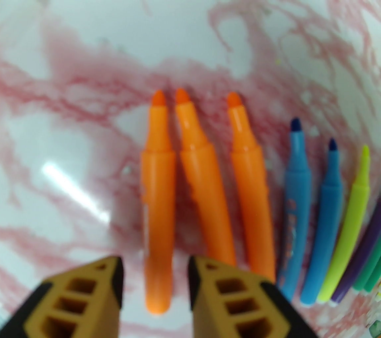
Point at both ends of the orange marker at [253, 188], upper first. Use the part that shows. [231, 92] and [261, 284]
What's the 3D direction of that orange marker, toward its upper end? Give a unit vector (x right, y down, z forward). (-0.24, -0.95, -0.17)
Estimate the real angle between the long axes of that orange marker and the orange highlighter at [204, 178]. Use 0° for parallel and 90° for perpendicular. 4 deg
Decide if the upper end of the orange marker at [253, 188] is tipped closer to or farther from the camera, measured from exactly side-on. closer to the camera
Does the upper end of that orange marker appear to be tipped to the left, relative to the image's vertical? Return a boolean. true
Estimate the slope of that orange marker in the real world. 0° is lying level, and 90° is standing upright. 2 deg
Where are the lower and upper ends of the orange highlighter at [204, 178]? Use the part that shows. [225, 268] and [177, 88]
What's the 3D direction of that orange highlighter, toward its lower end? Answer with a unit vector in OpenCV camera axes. (0.27, 0.96, 0.10)
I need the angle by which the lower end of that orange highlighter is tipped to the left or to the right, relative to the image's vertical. to the right by 15 deg
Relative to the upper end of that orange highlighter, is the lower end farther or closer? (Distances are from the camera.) farther
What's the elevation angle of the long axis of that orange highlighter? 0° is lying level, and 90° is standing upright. 5 deg
